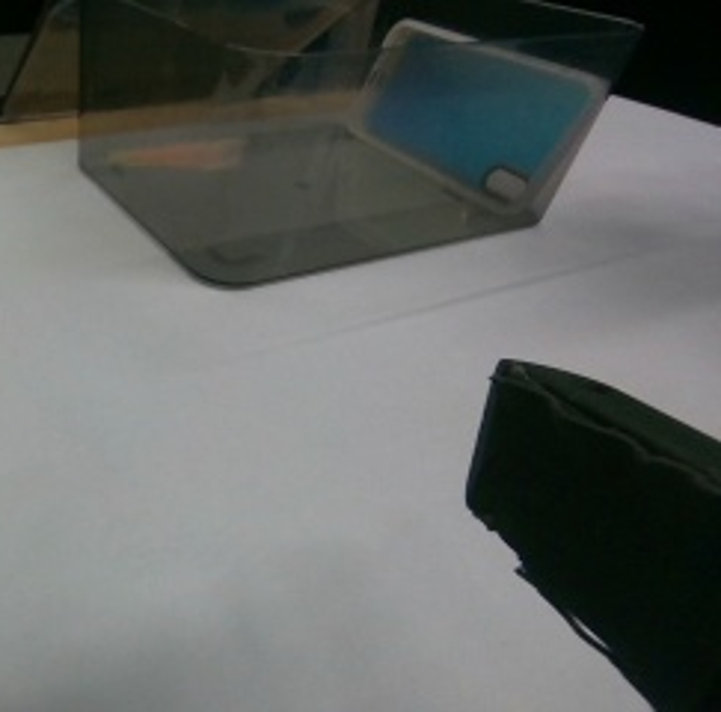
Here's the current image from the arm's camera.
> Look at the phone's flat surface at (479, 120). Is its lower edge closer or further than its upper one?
further
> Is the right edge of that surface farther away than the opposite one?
yes
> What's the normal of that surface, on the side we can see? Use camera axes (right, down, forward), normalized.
(0.64, 0.60, -0.48)
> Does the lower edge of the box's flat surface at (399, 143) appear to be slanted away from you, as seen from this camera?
yes
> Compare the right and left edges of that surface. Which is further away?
right
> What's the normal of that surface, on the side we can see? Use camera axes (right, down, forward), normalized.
(0.63, 0.60, -0.49)
